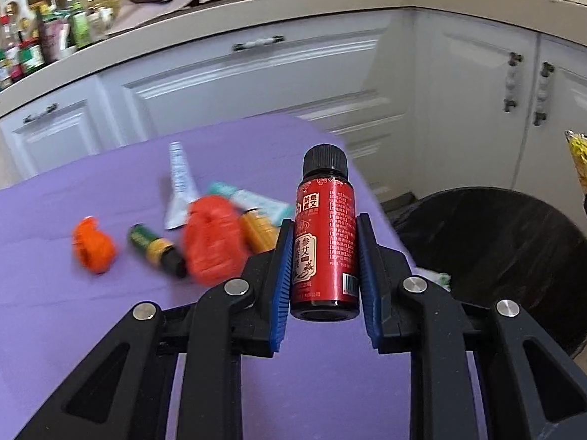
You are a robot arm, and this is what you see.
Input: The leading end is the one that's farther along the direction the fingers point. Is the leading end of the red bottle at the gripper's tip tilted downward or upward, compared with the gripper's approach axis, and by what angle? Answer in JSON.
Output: {"direction": "up", "degrees": 30}
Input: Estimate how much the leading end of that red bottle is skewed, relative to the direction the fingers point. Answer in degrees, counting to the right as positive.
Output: 0
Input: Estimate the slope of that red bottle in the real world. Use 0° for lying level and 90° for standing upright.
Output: 13 degrees
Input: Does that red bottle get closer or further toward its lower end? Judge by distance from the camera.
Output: closer
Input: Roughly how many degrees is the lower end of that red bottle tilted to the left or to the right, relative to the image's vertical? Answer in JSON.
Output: {"direction": "none", "degrees": 0}
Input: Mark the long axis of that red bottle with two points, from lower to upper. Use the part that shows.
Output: (324,320) and (325,145)
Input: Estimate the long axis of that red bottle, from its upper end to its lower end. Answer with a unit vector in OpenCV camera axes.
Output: [-0.07, 0.84, -0.53]
